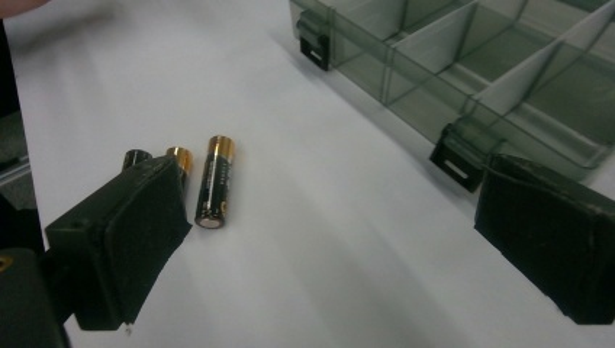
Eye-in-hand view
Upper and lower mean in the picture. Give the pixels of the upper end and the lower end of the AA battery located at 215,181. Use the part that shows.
222,135 and 208,228
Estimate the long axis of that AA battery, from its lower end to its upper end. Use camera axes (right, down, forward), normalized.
x=-0.02, y=-0.84, z=0.54
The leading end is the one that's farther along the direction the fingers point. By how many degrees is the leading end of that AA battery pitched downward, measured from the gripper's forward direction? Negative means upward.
-40
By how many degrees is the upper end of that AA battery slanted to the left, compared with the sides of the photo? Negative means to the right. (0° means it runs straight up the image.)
-9
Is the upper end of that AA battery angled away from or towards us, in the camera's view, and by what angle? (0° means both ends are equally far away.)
Away by 31 degrees
